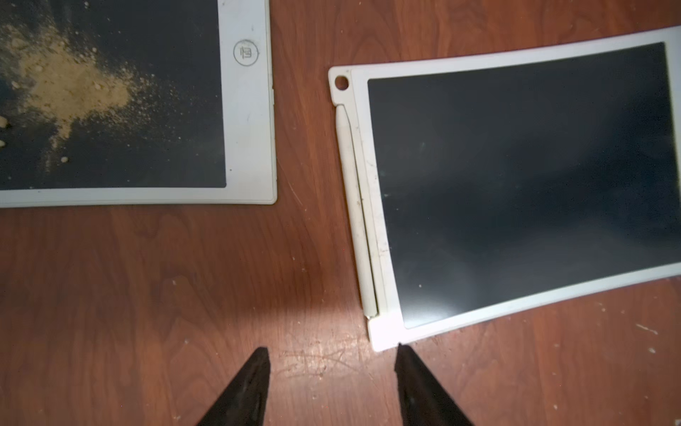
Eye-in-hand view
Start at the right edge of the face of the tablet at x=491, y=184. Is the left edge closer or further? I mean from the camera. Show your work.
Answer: Normal (right, down, forward): (0.11, -0.01, -0.99)
Result: Closer.
